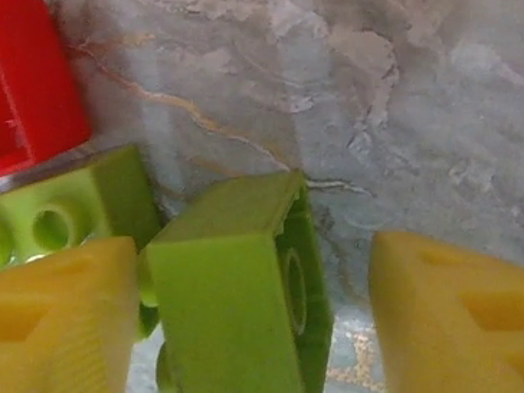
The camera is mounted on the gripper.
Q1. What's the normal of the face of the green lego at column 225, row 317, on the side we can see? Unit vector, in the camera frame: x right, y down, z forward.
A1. [-0.21, 0.30, -0.93]

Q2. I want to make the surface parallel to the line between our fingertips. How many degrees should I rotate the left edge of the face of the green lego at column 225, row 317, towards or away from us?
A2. turn it 13 degrees towards us

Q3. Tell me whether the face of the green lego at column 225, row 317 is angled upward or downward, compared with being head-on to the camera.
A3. downward

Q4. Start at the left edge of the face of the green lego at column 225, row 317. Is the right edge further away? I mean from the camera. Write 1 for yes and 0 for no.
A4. 0

